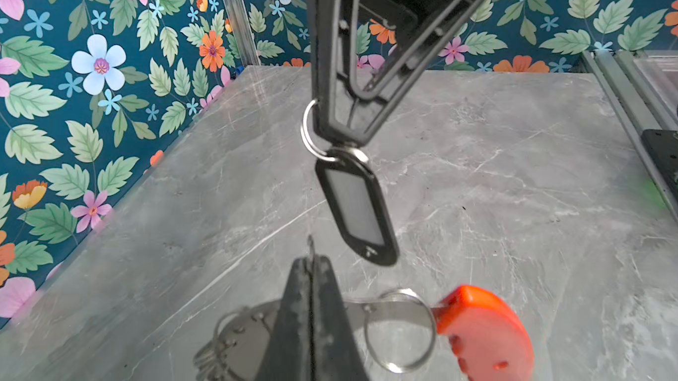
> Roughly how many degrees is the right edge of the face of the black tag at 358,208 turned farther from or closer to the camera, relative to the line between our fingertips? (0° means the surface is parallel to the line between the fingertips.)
Closer to the camera by 25 degrees
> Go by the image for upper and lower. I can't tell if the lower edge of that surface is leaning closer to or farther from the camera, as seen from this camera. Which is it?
Farther from the camera
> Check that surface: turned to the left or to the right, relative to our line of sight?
To the left
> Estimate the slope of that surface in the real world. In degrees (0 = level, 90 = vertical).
90 degrees
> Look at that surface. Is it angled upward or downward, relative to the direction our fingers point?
Downward
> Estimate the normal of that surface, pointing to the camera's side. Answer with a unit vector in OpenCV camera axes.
[-0.36, 0.73, -0.58]
